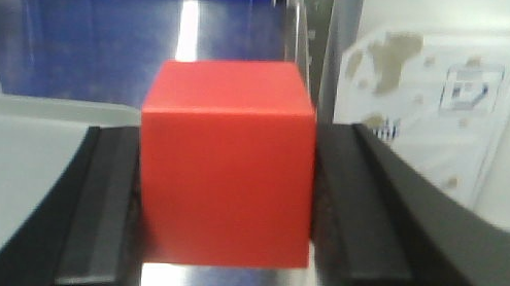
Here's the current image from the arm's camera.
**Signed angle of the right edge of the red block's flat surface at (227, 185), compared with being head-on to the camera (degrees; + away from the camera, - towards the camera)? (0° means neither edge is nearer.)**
3

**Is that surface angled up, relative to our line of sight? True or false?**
false

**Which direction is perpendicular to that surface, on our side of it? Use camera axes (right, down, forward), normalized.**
[0.09, 0.54, -0.83]

